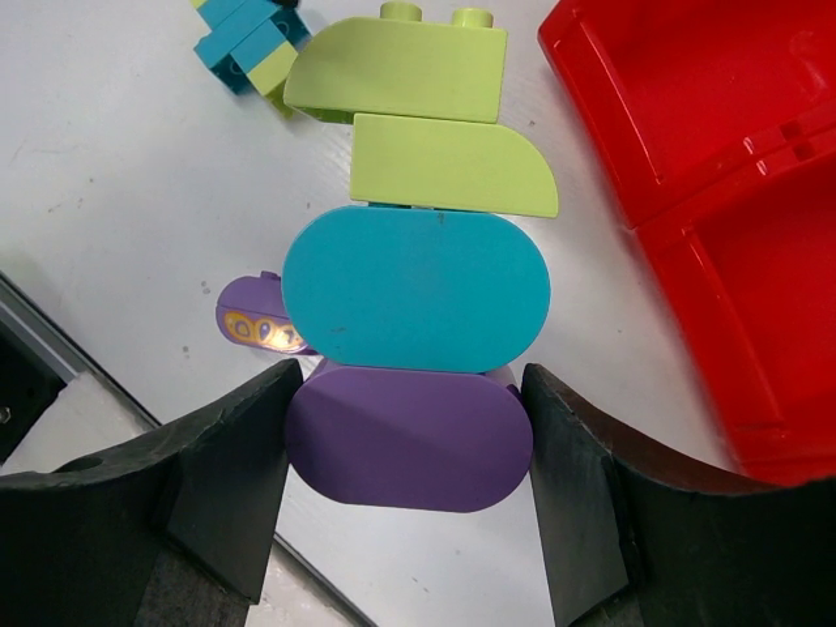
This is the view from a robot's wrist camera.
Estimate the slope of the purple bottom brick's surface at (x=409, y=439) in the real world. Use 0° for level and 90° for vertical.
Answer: 21°
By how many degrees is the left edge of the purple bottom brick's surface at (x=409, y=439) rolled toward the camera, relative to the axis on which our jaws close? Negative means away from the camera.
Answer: -1
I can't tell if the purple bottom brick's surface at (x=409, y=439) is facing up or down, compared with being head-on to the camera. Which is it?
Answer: down
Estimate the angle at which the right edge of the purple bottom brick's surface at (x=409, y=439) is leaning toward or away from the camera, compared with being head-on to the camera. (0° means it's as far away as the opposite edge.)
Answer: 4° toward
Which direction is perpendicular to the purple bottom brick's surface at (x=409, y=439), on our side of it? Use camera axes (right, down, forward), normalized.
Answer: x=-0.05, y=0.24, z=-0.97
